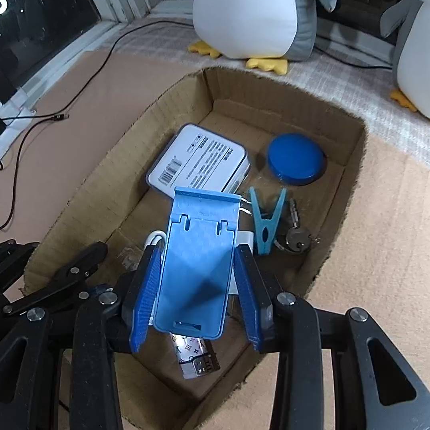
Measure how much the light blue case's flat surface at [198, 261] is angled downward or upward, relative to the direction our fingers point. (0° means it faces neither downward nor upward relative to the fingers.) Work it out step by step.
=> Normal (right, down, forward): x=0.01, y=-0.18, z=-0.98
Fingers: x=-0.07, y=-0.36, z=0.93
Result: 32 deg up
